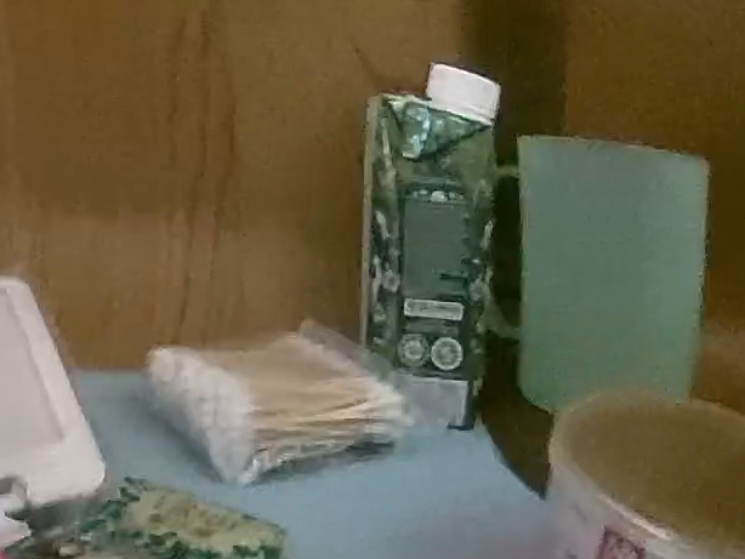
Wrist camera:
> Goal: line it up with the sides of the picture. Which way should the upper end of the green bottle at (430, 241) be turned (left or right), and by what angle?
Turn it left by 2 deg.
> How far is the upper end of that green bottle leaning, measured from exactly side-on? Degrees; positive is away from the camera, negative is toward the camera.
-5
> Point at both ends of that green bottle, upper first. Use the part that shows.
(430, 63) and (416, 418)
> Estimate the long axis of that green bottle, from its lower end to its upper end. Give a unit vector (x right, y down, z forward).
(0.08, -0.99, -0.13)
